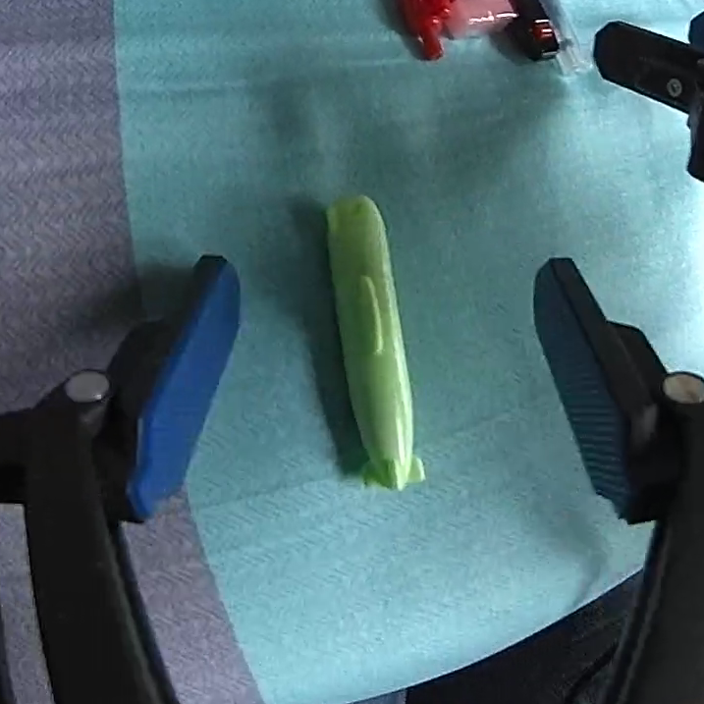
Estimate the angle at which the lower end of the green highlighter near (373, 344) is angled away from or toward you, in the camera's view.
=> Away by 1 degree
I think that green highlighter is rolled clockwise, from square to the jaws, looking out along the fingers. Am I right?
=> No
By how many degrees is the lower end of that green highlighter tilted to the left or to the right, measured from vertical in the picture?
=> Right by 9 degrees
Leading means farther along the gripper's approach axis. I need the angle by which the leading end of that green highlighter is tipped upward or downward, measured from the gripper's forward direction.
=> Up by 54 degrees
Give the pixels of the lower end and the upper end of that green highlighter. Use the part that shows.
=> (397, 489) and (350, 196)
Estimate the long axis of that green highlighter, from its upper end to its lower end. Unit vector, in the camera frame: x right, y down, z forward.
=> [0.15, 0.99, 0.02]
